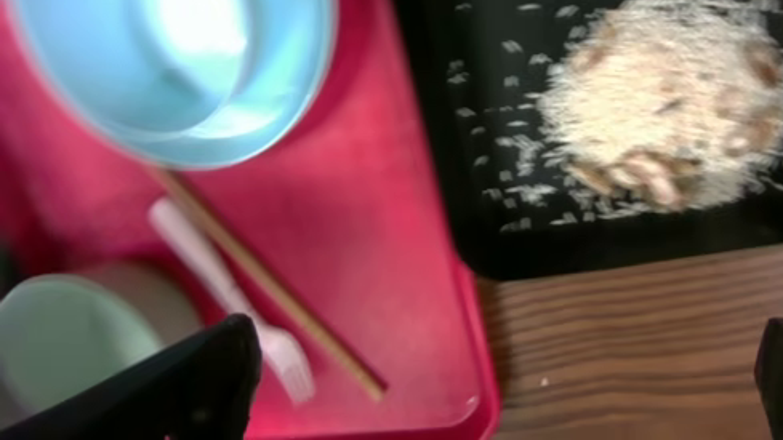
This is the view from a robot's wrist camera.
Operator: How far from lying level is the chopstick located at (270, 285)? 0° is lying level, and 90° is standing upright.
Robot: 1 deg
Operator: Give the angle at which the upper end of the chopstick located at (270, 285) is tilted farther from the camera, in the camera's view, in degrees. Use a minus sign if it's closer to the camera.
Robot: -1
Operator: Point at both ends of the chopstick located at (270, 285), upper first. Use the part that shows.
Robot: (152, 166) and (382, 396)
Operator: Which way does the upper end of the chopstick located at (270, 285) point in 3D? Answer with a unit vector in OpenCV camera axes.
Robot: x=-0.68, y=-0.73, z=-0.08
